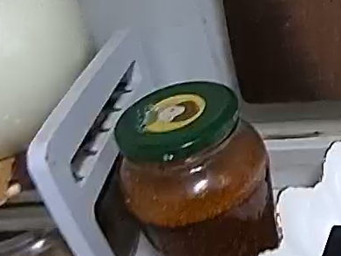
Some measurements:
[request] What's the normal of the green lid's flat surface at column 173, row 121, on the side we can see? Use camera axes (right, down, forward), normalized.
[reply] [-0.28, -0.82, -0.50]
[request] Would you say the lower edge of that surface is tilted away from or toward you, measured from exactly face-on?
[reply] toward
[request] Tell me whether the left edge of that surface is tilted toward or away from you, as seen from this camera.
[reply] away
